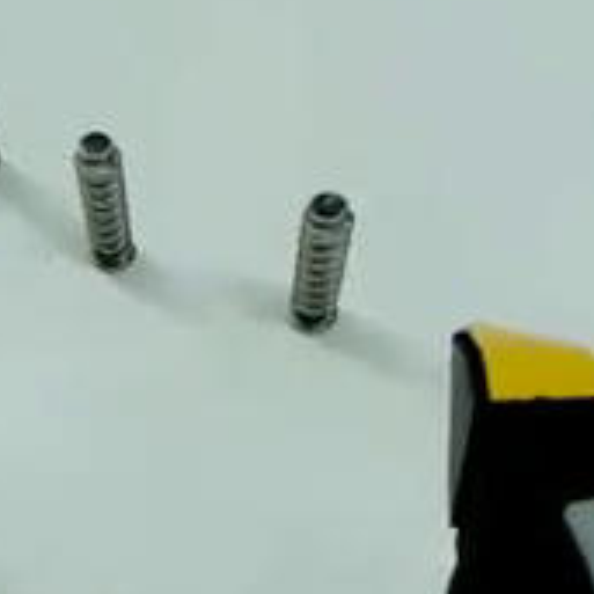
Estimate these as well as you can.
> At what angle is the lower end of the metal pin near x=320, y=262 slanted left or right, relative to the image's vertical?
9 deg left.
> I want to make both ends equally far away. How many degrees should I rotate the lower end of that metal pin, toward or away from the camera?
Turn it 52 deg toward the camera.
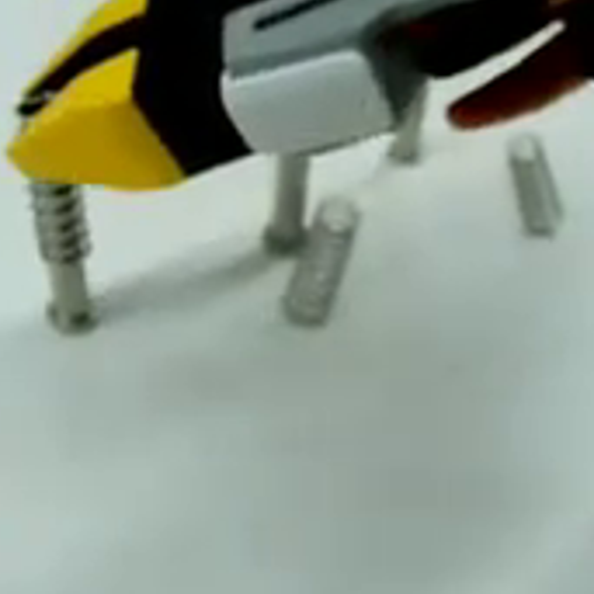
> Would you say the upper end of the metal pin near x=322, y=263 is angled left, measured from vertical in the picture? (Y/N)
N
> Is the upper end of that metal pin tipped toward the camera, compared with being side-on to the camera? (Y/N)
N
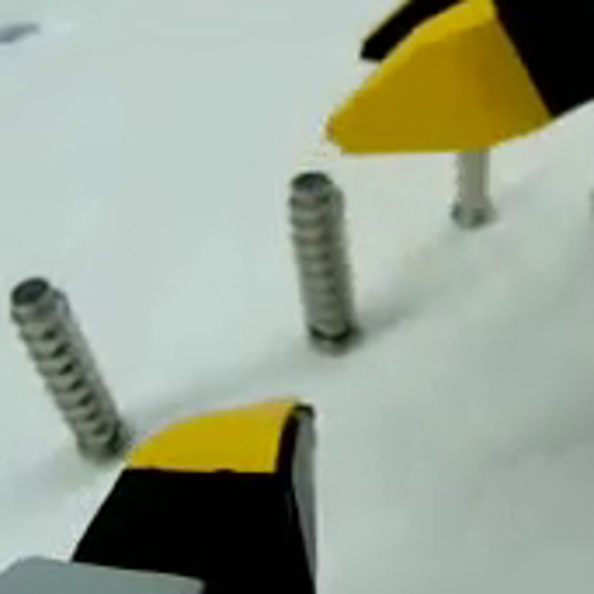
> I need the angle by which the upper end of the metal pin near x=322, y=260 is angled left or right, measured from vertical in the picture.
7 deg left.
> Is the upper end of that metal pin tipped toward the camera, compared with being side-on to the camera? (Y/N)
Y
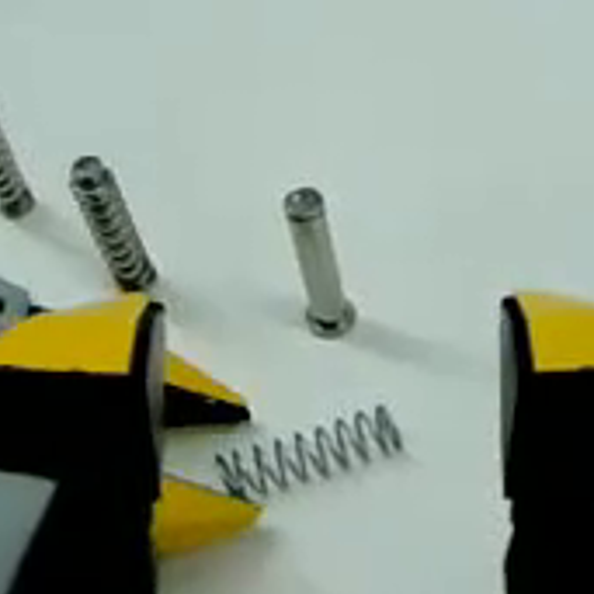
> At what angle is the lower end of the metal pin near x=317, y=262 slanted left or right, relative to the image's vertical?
14 deg right.
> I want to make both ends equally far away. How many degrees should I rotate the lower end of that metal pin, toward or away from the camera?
Turn it 49 deg toward the camera.
